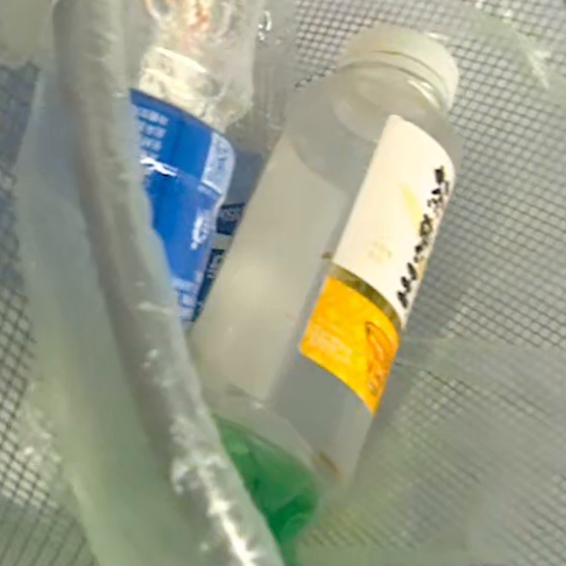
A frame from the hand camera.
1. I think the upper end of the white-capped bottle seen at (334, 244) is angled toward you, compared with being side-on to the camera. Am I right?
nope
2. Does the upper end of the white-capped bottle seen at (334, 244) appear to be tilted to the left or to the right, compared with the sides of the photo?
right
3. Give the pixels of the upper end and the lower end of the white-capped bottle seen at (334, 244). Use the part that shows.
(402, 27) and (266, 461)
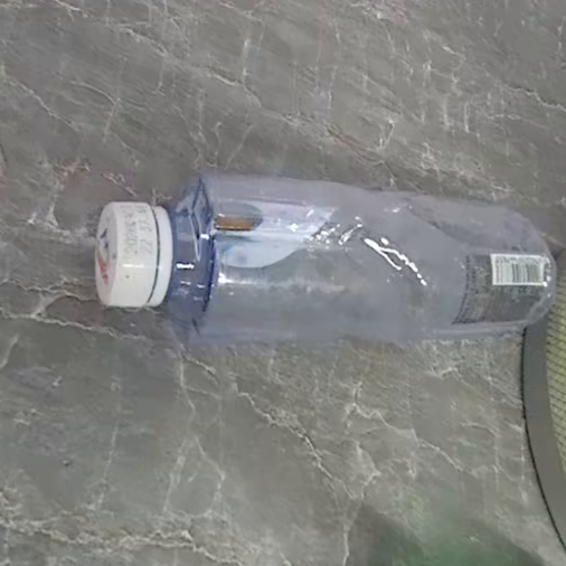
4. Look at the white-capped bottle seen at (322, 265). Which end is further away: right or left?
right
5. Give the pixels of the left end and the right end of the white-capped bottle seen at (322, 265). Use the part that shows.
(95, 260) and (555, 270)
